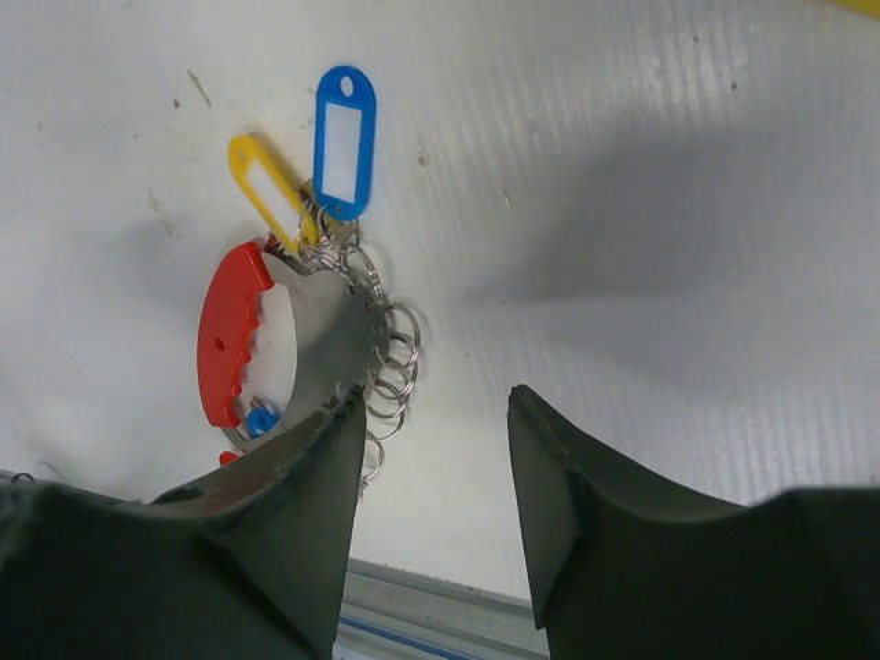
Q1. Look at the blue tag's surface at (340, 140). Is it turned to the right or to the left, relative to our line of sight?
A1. left

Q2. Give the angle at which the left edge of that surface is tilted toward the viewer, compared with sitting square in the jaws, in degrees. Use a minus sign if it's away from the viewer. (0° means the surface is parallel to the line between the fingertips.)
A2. -31

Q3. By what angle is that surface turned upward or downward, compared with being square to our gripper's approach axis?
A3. up by 26°

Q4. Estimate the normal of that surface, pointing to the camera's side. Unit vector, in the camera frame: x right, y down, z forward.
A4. [-0.52, 0.35, -0.78]

